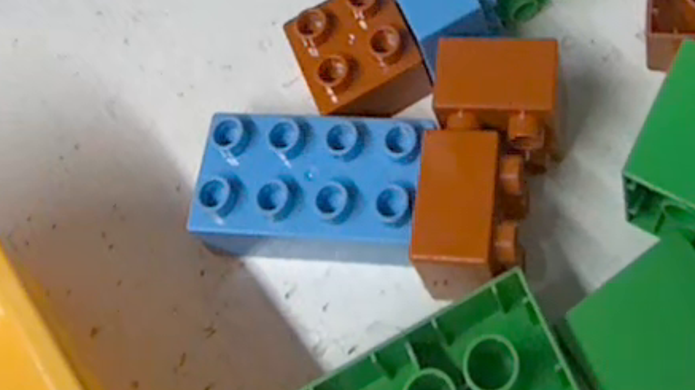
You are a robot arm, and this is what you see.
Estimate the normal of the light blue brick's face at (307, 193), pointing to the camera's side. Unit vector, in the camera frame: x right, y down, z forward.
(-0.26, -0.36, -0.90)
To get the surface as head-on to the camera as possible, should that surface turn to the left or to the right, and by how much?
turn it to the right by 18°
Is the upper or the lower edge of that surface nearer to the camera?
the lower edge
